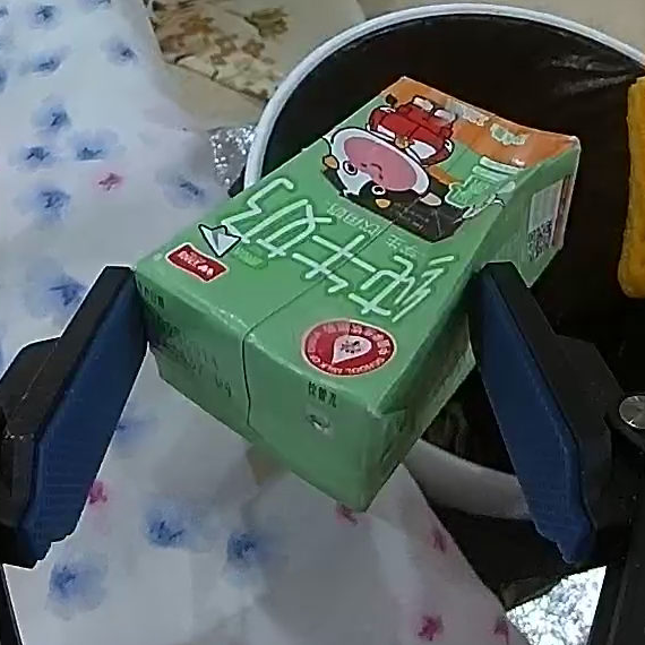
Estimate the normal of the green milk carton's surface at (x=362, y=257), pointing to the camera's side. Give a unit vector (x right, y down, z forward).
x=0.07, y=-0.63, z=-0.77
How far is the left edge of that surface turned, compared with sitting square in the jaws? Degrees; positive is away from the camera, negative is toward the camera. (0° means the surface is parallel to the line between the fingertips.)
-2
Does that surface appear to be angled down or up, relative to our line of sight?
up
